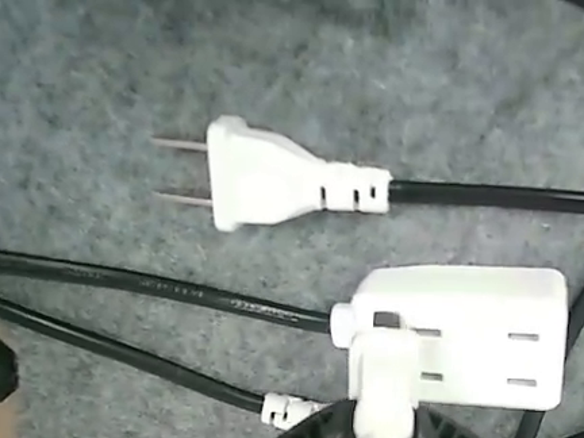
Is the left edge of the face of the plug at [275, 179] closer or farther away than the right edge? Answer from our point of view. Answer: Farther away.
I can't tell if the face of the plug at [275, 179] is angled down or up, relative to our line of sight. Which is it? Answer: Down.
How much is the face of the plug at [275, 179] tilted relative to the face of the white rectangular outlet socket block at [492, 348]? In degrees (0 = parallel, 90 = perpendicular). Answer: 6 deg.
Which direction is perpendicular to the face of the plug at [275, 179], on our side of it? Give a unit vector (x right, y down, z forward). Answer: [-0.22, 0.33, -0.92]
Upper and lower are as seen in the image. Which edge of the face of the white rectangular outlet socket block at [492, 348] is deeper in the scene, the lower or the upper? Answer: The lower edge.
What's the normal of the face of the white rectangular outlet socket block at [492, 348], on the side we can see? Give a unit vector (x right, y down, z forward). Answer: [-0.30, 0.25, -0.92]
